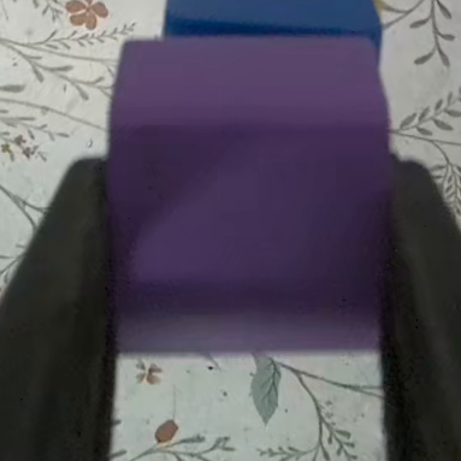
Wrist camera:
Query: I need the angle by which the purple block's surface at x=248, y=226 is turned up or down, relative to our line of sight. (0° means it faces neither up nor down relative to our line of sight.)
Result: Down by 32°.
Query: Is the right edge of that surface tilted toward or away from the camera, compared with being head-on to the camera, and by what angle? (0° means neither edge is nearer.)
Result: Away from the camera by 1°.
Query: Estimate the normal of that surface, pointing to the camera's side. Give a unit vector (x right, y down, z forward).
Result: [0.00, 0.54, -0.84]
